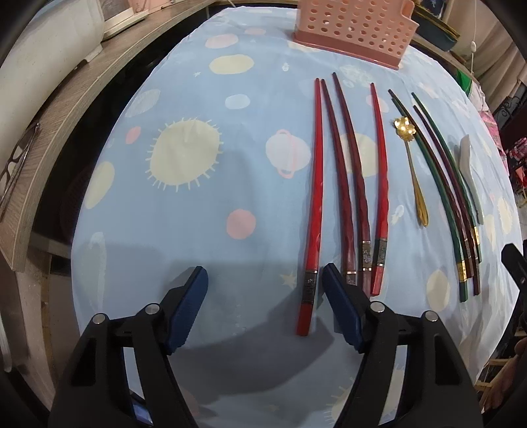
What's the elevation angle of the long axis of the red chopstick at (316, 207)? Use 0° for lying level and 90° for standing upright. 1 deg
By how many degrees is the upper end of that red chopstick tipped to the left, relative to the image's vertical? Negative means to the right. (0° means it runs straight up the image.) -3
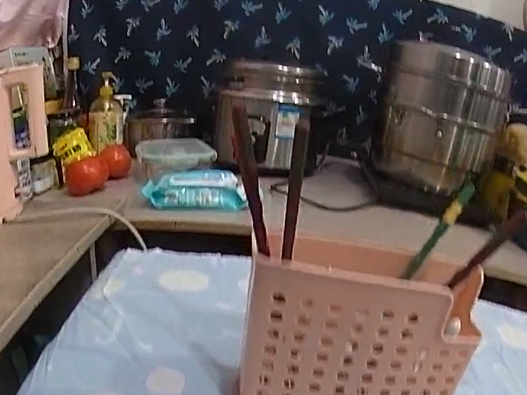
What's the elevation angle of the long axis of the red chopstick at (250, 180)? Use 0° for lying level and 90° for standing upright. 74 deg
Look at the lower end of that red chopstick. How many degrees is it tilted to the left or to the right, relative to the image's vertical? right by 11 deg
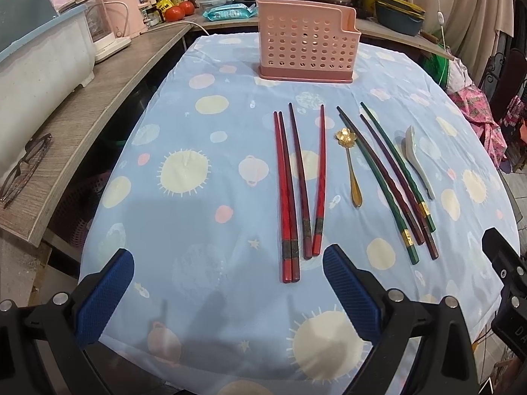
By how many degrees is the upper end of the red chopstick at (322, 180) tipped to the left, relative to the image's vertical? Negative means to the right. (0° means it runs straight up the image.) -3
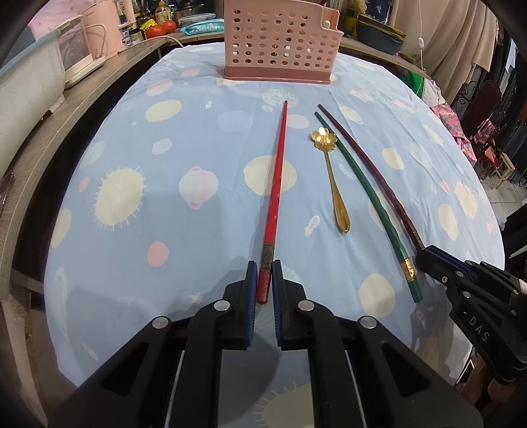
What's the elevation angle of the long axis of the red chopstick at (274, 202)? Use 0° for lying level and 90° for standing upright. 2 deg
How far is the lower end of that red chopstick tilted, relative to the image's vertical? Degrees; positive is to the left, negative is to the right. 7
